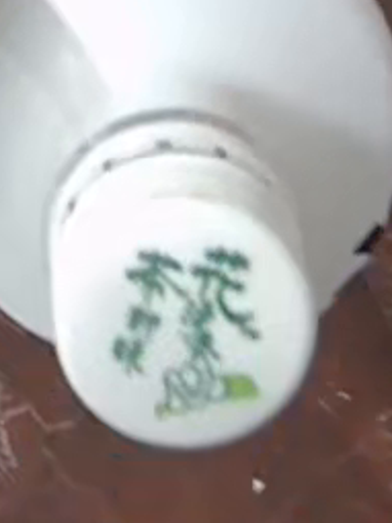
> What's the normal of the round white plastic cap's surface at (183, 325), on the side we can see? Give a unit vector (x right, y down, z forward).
[0.07, 0.46, -0.88]
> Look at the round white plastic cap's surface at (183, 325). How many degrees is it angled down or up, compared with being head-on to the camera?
Down by 30°.
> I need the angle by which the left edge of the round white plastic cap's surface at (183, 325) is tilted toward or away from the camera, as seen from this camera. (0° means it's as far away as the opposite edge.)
Toward by 4°.
